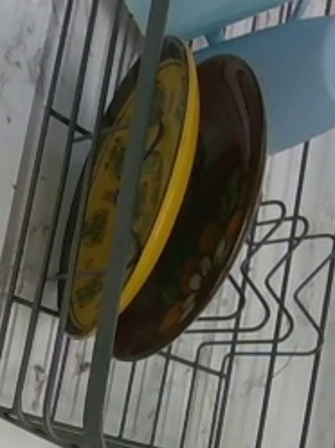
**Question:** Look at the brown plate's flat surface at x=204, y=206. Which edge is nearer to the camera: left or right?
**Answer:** the right edge

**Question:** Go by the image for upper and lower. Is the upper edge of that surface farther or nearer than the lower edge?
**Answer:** farther

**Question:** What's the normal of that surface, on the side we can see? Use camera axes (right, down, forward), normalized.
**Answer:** x=-0.57, y=-0.26, z=-0.78

